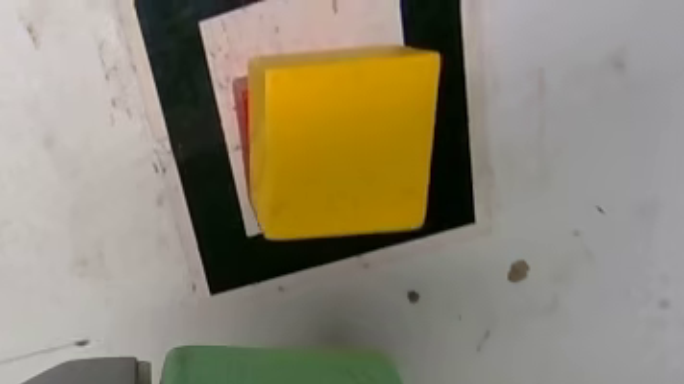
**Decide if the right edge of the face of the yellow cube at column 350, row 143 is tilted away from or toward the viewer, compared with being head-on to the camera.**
away from the viewer

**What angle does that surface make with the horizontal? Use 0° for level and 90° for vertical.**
3 degrees

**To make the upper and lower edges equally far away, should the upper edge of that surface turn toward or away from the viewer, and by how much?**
turn it away from the viewer by 13 degrees

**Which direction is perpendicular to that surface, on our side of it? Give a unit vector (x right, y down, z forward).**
[0.22, 0.27, -0.94]

